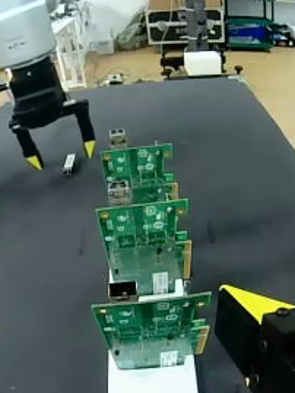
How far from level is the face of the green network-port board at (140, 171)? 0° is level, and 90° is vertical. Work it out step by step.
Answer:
Normal (right, down, forward): (0.07, 0.61, -0.79)
Up: (-0.08, -0.75, -0.65)
Result: 87 degrees
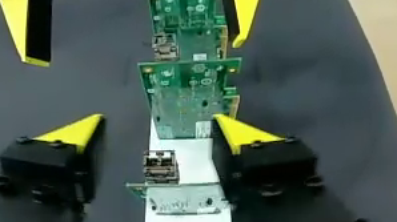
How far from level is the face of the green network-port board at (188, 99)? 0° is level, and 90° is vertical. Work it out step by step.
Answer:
Normal (right, down, forward): (0.03, 0.87, -0.50)
Up: (-0.01, -0.47, -0.88)
Result: 88 degrees
